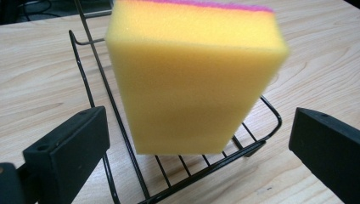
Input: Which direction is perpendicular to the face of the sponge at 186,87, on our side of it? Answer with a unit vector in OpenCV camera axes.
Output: [0.05, 0.79, -0.61]
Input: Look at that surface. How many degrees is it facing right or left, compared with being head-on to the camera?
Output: right by 6°
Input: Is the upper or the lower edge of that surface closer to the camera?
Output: the upper edge
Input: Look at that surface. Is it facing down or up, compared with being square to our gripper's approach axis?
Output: down
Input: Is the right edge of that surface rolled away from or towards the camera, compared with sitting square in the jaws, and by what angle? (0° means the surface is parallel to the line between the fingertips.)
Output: away from the camera by 3°
